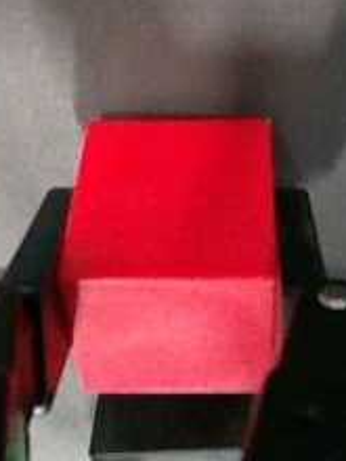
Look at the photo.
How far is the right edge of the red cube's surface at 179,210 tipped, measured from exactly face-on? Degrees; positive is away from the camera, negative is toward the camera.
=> -1
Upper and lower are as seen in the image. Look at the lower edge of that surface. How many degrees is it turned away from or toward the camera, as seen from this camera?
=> Toward by 37°.
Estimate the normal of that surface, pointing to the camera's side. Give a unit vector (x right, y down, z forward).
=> (-0.03, -0.58, -0.81)
